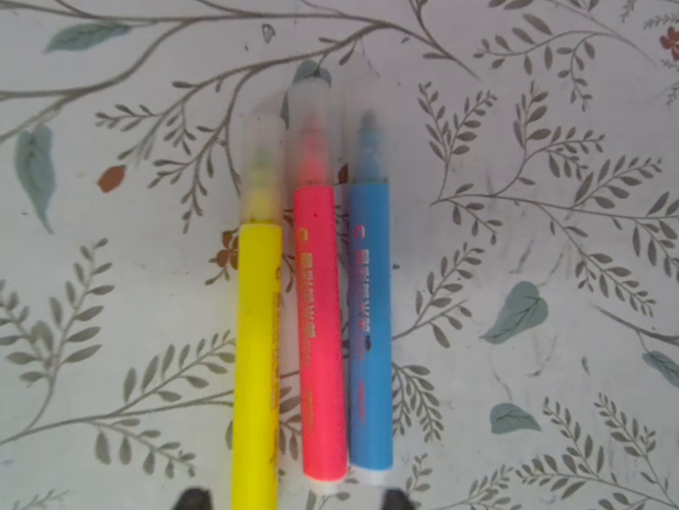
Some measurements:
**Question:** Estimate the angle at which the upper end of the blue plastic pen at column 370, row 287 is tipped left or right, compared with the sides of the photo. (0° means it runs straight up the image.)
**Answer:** 0 deg

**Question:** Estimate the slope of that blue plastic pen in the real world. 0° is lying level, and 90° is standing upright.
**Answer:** 1 deg

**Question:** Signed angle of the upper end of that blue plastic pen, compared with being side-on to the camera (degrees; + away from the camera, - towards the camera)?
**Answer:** 0

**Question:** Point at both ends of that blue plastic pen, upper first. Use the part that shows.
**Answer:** column 369, row 111 and column 371, row 473

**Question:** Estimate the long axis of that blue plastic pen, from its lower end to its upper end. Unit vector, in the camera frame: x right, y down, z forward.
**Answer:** x=0.00, y=-1.00, z=0.06

